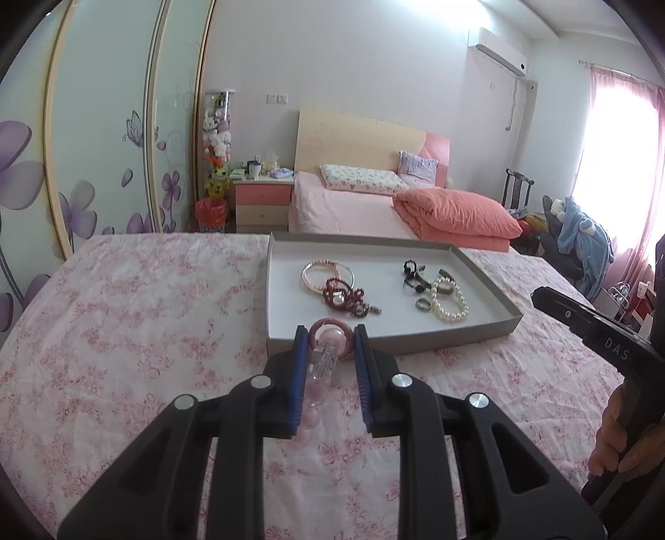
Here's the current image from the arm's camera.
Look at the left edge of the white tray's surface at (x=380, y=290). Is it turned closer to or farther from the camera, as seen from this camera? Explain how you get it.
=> Normal (right, down, forward): [0.14, -0.82, -0.56]
Result: Closer.
